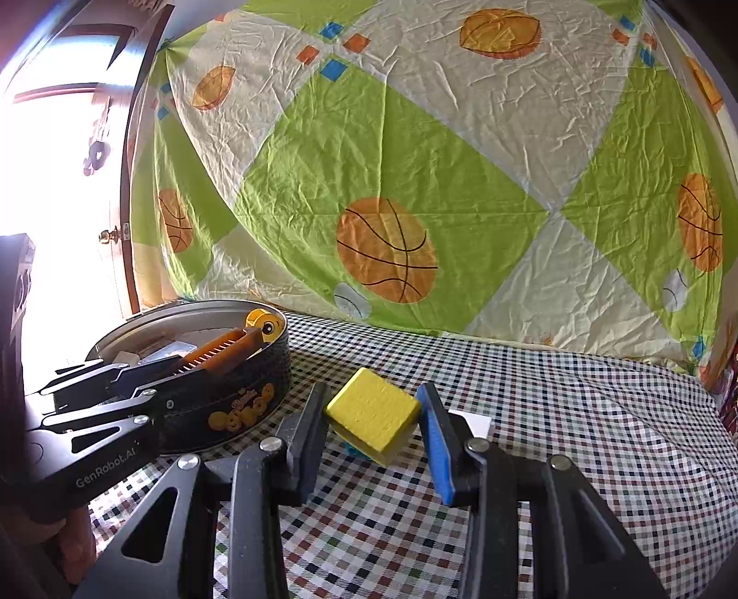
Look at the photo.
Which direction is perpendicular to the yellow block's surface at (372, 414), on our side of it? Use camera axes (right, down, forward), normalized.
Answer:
x=-0.02, y=-0.70, z=-0.72
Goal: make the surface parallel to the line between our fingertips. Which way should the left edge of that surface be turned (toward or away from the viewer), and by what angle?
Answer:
Turn it toward the viewer by 1 degree
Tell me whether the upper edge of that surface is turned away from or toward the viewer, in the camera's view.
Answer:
Away
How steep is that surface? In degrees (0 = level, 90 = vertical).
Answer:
29 degrees
